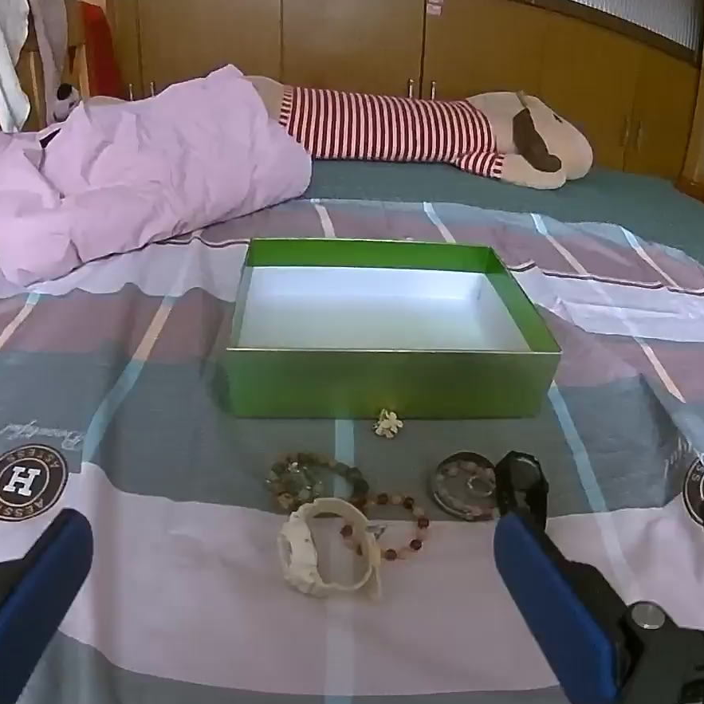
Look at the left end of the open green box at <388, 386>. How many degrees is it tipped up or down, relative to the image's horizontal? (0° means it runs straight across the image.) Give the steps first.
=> Ends: left <216, 384>; right <559, 387>
Result: 0 degrees.
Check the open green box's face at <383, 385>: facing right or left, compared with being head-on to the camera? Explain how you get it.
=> Normal (right, down, forward): (0.08, 0.61, -0.78)
Result: Right.
